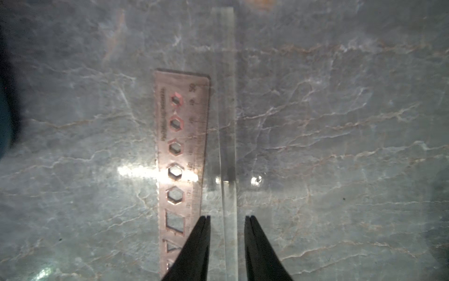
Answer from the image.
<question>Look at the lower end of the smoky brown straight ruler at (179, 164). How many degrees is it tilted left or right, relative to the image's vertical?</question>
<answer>Left by 3°.</answer>
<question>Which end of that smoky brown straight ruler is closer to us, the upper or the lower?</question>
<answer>Upper.</answer>
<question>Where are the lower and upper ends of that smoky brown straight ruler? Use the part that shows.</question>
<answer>(172, 274) and (184, 72)</answer>
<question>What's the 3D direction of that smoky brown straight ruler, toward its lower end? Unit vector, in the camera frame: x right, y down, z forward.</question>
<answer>x=-0.15, y=0.93, z=0.33</answer>
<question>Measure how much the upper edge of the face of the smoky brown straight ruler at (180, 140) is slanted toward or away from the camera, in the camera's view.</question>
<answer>Toward by 21°.</answer>
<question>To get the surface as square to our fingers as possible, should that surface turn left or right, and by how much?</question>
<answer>Turn it left by 2°.</answer>
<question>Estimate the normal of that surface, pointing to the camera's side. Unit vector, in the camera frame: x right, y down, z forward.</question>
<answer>x=0.01, y=0.35, z=-0.94</answer>
